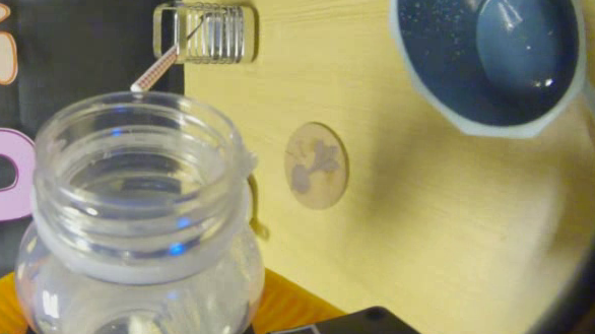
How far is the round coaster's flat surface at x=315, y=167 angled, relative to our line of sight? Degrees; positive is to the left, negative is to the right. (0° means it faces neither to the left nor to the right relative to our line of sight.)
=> 49
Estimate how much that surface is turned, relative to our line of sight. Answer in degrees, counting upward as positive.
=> -9
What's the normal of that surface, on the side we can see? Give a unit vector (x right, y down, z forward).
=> (-0.79, 0.10, -0.61)
